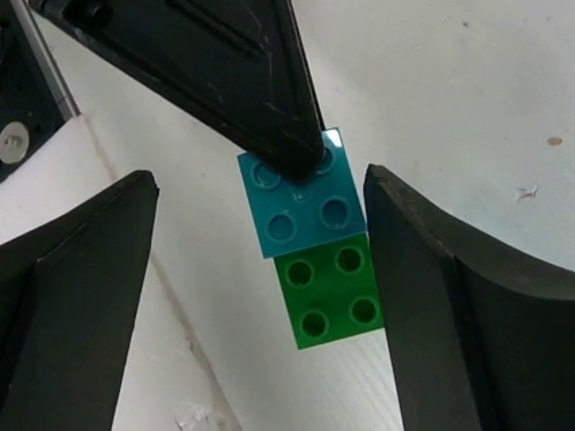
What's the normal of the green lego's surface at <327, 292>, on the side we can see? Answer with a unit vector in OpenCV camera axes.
x=-0.14, y=0.12, z=-0.98
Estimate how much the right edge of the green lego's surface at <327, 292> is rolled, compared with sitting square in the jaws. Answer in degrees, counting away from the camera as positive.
-8
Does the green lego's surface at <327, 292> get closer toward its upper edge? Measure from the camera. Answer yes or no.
Yes.
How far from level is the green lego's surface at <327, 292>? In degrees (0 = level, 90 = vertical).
18°.
